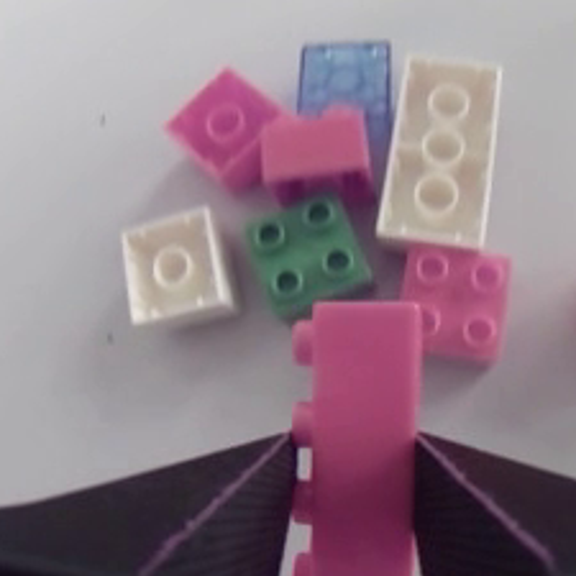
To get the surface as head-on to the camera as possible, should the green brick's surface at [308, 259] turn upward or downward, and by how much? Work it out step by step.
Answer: Normal (right, down, forward): (-0.23, -0.23, -0.95)
Result: Turn it 16 degrees downward.
